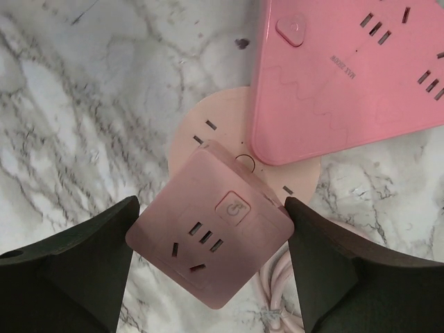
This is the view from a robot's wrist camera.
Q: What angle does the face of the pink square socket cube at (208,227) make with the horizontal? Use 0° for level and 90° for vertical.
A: 3 degrees
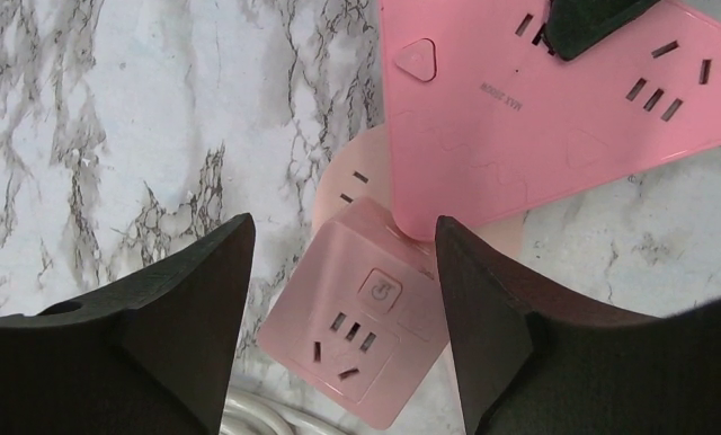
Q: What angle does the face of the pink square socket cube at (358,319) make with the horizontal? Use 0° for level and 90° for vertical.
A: 4 degrees
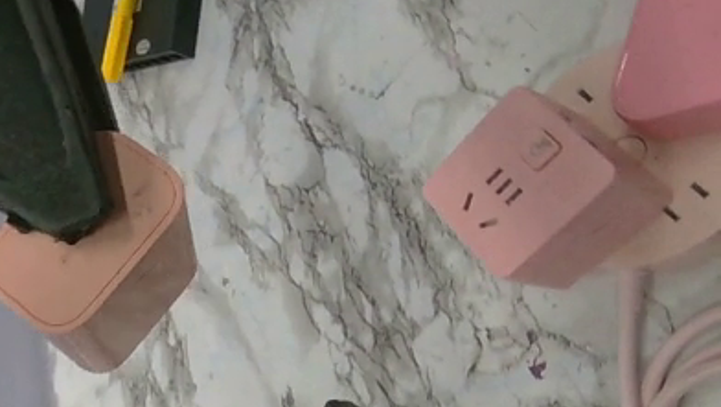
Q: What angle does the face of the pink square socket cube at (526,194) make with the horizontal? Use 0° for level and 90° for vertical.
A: 1 degree
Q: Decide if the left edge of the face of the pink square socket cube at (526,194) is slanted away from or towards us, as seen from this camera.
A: Away
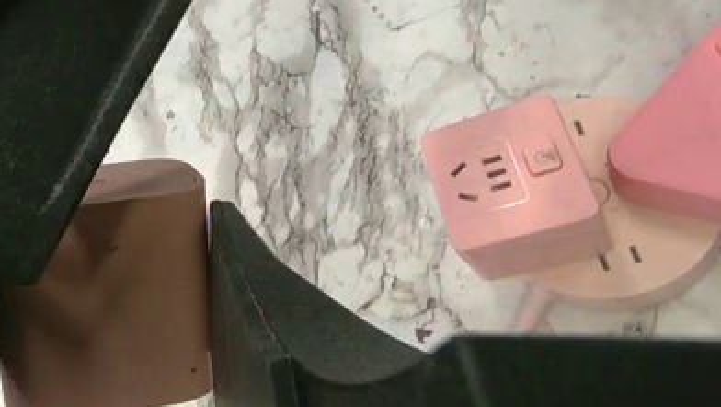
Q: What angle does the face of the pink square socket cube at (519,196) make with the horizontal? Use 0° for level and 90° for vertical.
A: 1 degree
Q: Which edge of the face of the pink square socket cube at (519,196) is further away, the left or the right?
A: Left
